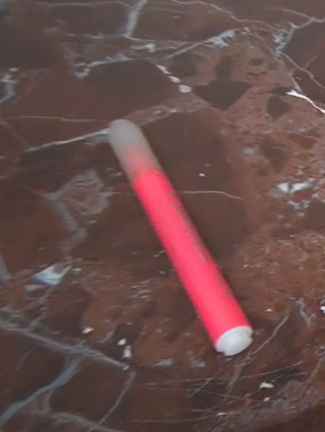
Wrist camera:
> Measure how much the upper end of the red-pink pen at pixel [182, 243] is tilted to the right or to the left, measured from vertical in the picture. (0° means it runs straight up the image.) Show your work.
Ends: upper [116, 120]; lower [240, 351]
Result: 28 deg to the left
